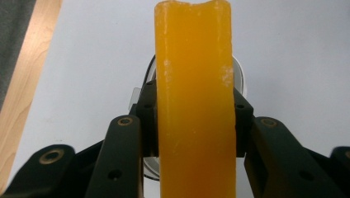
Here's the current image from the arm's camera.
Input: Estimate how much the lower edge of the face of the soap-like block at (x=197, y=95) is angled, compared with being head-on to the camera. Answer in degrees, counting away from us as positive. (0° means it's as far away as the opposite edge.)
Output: -2
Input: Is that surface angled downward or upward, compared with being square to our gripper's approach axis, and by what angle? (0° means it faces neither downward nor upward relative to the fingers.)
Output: 18 deg up
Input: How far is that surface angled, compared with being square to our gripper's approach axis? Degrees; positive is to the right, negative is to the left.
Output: 1
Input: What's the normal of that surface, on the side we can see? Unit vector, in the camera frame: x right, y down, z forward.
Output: x=0.02, y=-0.02, z=-1.00
